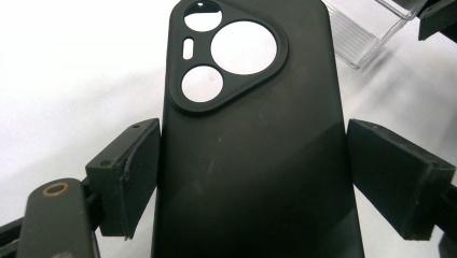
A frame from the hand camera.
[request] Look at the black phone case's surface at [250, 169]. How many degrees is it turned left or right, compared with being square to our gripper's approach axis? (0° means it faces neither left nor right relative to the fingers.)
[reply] Right by 1°.
